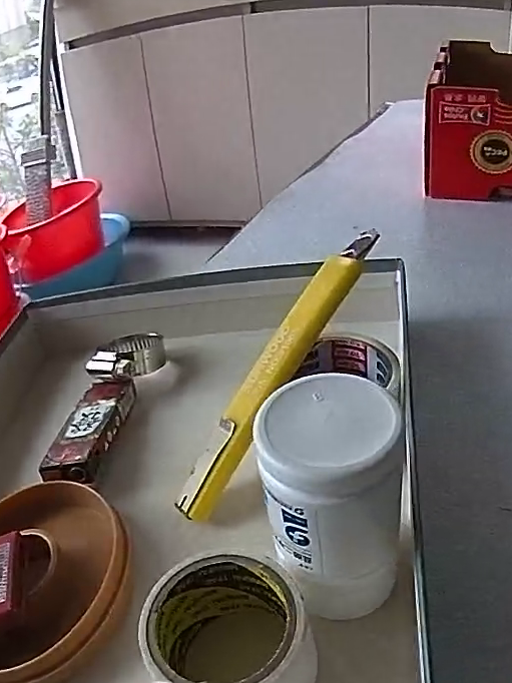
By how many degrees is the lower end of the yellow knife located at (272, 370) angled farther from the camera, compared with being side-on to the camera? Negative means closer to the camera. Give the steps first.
Ends: lower (184, 517); upper (370, 230)
Axis, upper to lower (right, down, forward): (-0.54, 0.83, -0.13)
Result: -7
